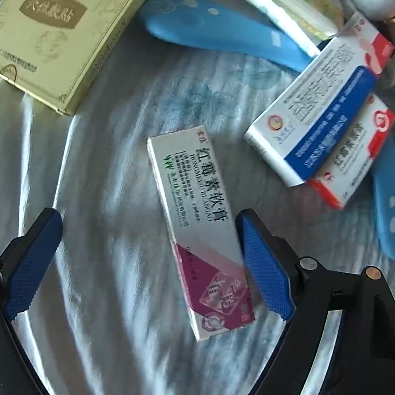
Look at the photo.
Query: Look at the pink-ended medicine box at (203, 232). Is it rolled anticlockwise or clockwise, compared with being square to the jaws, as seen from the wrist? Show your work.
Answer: Ends: upper (174, 130); lower (228, 333)
Axis, lower to upper (right, down, forward): x=-0.28, y=-0.96, z=0.03
Fingers: x=-0.19, y=-0.47, z=0.86
Result: anticlockwise
